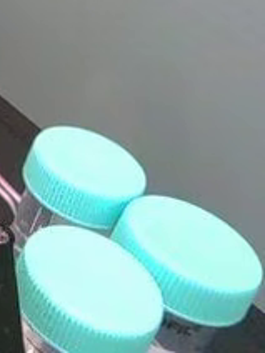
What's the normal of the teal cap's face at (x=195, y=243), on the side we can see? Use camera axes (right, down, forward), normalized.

(0.36, -0.72, -0.59)

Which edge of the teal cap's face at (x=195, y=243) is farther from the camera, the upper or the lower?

upper

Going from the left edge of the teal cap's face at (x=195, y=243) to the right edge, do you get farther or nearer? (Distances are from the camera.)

farther

